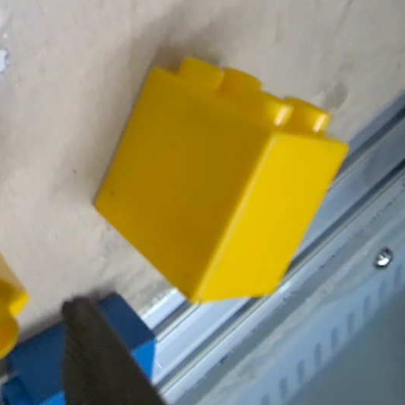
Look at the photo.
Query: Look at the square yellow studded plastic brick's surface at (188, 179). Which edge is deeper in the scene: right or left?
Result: the left edge
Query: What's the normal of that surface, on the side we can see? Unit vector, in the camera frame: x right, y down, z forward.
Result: (-0.41, 0.04, -0.91)
